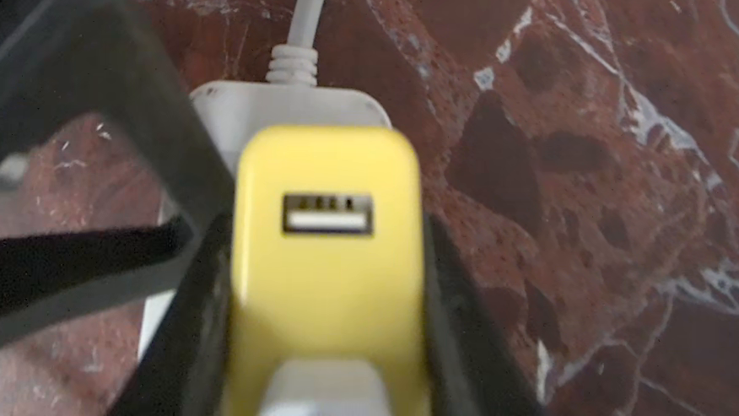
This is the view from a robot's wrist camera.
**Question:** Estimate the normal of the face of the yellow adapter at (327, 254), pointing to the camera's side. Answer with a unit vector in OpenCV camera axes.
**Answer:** (0.07, 0.02, -1.00)

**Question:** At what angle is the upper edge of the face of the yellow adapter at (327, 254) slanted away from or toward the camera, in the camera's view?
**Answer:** toward by 5°

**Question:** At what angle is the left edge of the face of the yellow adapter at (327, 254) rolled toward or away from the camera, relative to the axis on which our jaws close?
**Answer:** 0°

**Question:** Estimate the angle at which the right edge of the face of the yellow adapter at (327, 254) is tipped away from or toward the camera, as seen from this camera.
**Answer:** 0°

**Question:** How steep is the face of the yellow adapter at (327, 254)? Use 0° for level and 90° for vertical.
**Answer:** 1°

